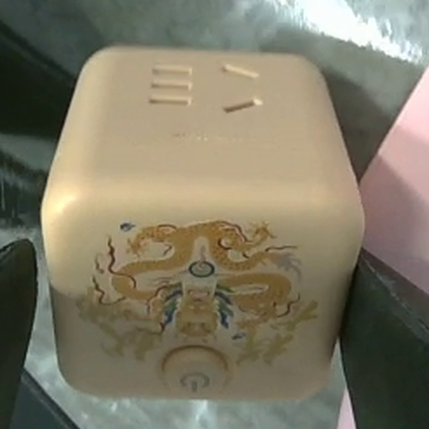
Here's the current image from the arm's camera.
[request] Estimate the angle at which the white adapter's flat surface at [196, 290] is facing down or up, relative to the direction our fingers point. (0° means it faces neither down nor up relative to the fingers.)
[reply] 20 deg up
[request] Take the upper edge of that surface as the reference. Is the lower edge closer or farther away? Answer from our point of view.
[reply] farther away
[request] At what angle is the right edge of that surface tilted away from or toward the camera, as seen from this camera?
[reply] 1 deg toward
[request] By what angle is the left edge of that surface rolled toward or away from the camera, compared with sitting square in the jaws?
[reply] 0 deg
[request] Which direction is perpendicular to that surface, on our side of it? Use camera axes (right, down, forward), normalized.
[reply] [0.01, 0.56, -0.83]
